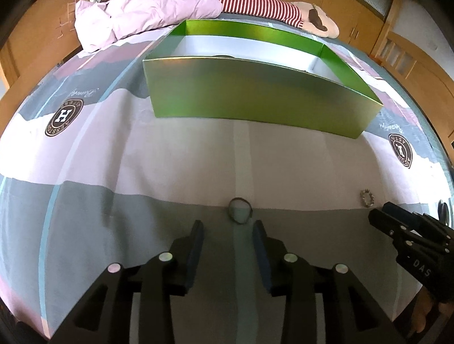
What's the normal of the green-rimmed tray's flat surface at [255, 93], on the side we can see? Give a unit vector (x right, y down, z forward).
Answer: [0.01, 0.87, -0.49]
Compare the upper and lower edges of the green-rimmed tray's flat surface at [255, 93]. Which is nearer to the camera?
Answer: the upper edge
